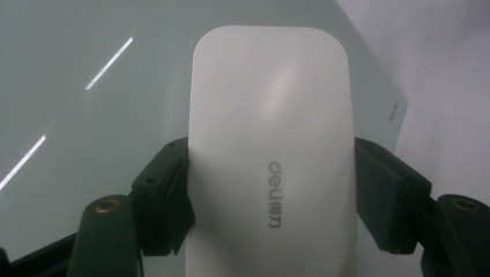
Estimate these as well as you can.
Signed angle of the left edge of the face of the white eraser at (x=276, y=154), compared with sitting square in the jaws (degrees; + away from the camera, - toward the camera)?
0

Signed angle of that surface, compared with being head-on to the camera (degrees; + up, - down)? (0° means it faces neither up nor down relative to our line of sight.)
8

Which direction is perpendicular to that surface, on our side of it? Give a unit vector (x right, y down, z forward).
(0.01, -0.19, -0.98)

